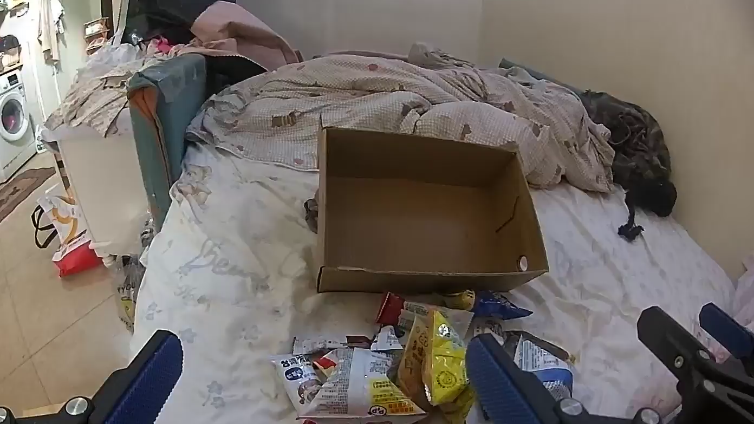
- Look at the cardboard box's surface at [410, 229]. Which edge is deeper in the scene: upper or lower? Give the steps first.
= Normal (right, down, forward): [0.21, -0.49, -0.85]
Result: The upper edge
